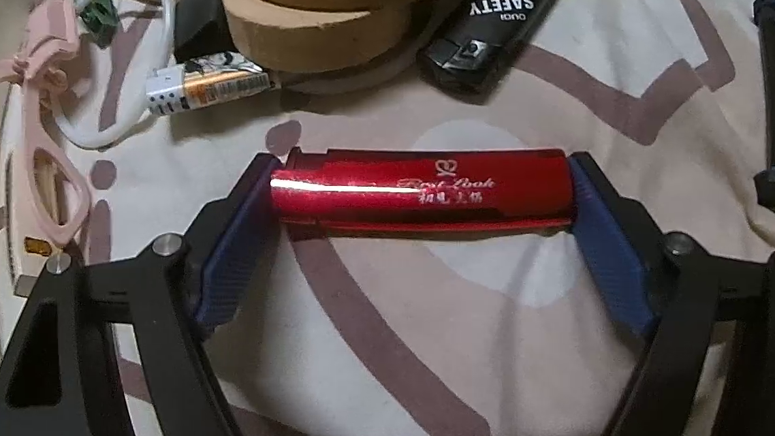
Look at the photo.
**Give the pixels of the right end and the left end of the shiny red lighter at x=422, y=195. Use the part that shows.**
x=574, y=185 and x=269, y=192

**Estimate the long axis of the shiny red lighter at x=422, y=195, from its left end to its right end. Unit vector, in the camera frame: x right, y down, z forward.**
[0.99, 0.00, -0.11]

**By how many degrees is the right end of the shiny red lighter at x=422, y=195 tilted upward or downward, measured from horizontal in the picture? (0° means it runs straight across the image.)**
1 degree up.

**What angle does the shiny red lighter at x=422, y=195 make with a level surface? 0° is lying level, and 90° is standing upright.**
3 degrees.

